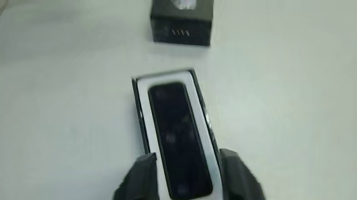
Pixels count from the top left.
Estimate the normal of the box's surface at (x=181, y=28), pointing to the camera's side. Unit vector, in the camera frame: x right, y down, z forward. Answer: [-0.10, 0.76, -0.64]
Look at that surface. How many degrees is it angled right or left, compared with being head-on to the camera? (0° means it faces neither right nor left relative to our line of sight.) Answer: Left by 6 deg
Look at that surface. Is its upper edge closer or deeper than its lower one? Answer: Closer
